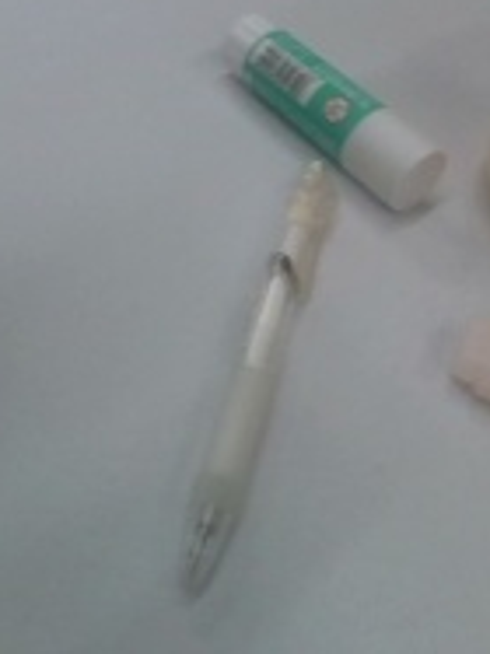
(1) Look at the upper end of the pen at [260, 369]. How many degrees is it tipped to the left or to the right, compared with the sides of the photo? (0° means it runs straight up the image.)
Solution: 18° right
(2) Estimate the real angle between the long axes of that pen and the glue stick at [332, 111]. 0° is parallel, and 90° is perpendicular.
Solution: 53°
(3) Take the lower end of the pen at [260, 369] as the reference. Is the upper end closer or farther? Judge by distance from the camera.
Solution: farther
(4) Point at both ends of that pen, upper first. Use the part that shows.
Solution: [327, 164] and [187, 590]
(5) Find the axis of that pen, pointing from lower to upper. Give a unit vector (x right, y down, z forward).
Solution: (0.28, -0.77, 0.58)
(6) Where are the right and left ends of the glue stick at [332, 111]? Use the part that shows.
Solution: [432, 193] and [232, 29]
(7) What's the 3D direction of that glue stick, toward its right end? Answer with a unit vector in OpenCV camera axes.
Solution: (0.60, 0.68, -0.42)
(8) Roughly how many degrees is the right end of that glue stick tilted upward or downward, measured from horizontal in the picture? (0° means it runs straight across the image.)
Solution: 39° down
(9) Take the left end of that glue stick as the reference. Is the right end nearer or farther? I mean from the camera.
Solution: nearer
